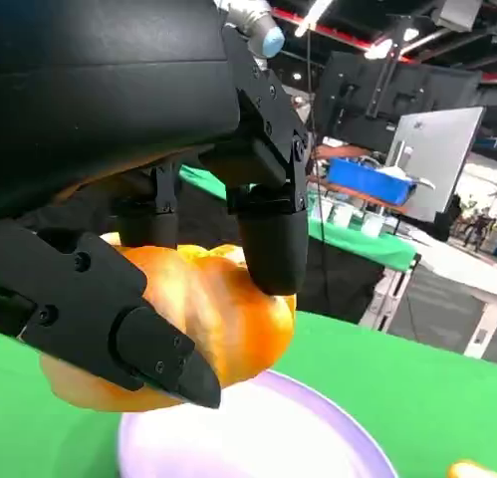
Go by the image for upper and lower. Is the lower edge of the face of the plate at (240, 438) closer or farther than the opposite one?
Closer.
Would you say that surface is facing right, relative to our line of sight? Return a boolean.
True
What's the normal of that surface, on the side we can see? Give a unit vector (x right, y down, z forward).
[0.30, -0.92, -0.26]
